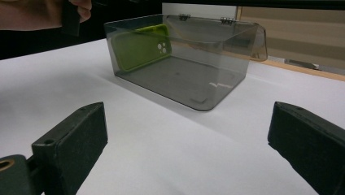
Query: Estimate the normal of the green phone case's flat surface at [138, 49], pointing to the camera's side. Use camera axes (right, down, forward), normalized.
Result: x=-0.63, y=0.43, z=-0.65
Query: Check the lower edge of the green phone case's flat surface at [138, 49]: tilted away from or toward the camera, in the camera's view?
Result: away
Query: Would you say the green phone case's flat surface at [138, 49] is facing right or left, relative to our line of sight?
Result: left
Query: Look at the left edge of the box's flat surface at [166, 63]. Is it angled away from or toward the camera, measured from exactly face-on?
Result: away
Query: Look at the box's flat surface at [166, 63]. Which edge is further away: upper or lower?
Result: lower
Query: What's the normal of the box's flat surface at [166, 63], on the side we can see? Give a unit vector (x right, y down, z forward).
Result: x=-0.62, y=0.44, z=-0.65
